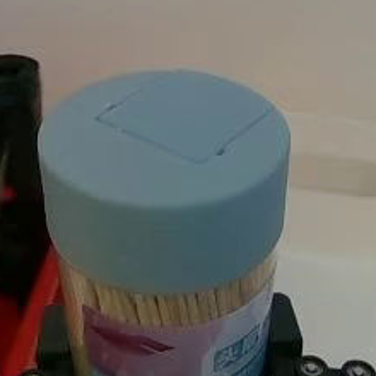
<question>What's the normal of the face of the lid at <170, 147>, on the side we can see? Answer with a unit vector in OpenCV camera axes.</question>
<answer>[0.02, -0.77, -0.63]</answer>
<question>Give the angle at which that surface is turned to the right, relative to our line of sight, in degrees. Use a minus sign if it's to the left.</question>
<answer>0</answer>
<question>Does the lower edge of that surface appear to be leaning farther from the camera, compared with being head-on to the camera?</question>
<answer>No.</answer>
